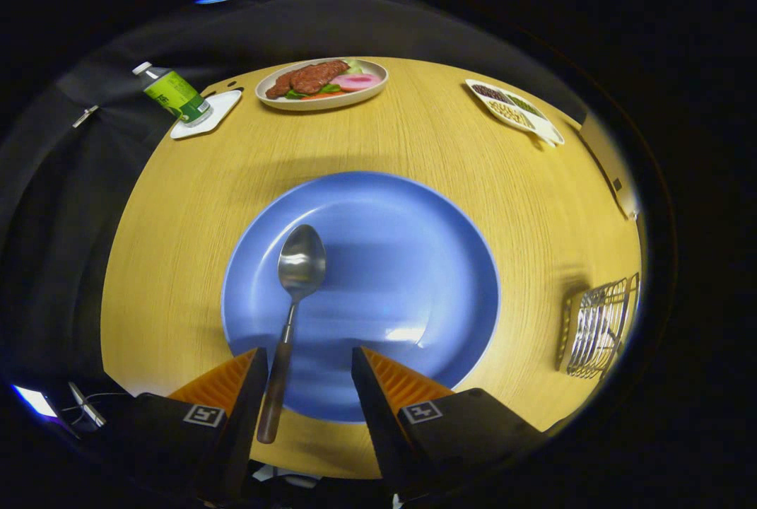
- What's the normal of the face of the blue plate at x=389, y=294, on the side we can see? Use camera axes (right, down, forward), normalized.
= [0.01, -0.26, -0.97]
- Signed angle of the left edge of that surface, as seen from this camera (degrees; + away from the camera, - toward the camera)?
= -4
